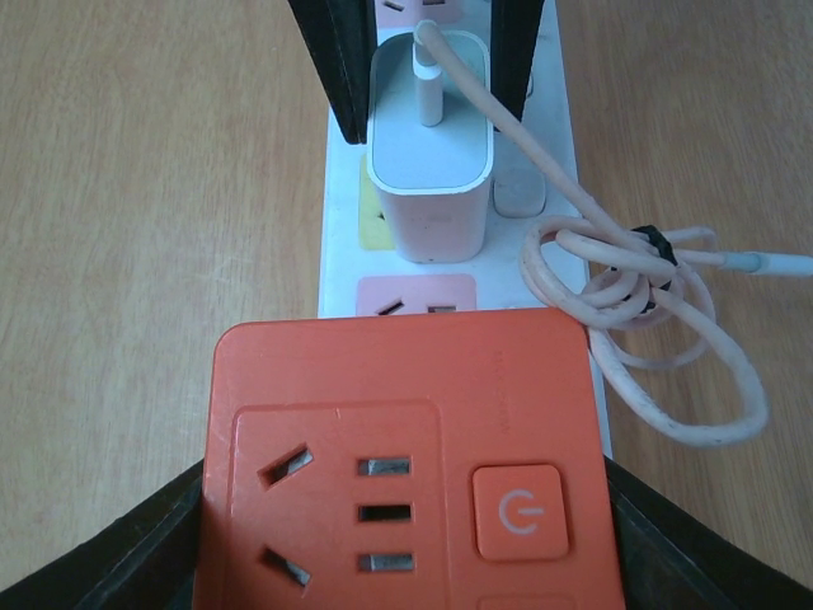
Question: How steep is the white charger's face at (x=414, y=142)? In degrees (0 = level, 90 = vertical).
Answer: 3°

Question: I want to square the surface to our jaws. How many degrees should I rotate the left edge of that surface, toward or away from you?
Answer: Turn it 6° toward me

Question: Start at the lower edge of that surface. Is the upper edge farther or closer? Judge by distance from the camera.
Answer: Farther

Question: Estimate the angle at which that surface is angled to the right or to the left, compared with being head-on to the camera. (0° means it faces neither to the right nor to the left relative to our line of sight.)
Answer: 7° to the left

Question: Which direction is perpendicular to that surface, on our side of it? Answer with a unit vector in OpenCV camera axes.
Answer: [-0.12, -0.27, -0.96]

